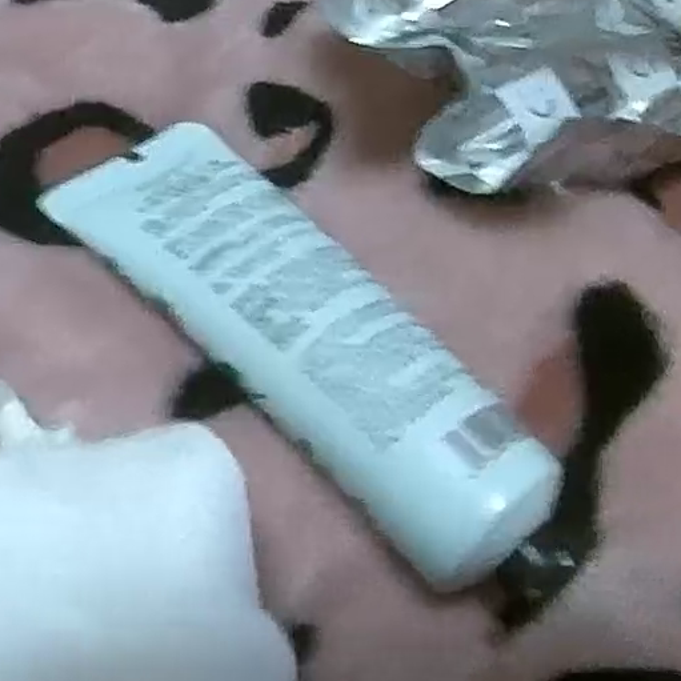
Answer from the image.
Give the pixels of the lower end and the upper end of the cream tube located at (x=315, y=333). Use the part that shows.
(x=511, y=555) and (x=98, y=130)
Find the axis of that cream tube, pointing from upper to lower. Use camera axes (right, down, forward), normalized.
(0.61, 0.60, -0.51)
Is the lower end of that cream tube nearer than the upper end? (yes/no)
Yes
